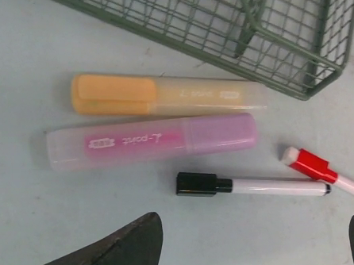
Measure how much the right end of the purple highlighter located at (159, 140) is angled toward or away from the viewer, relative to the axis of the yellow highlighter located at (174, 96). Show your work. Ends: right (256, 128); left (48, 154)
Axis, left to right (right, down, forward): x=0.98, y=-0.13, z=0.12
Other ends: right (266, 96); left (71, 97)
Other axis, left to right: x=0.98, y=-0.06, z=0.19
Result: toward the viewer by 4°
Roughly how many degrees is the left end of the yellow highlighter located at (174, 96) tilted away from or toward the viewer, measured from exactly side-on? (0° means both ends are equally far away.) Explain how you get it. Ends: left (71, 97); right (266, 96)
Axis, right to left (right, down, forward): x=-0.98, y=0.06, z=-0.19
Result: toward the viewer by 12°
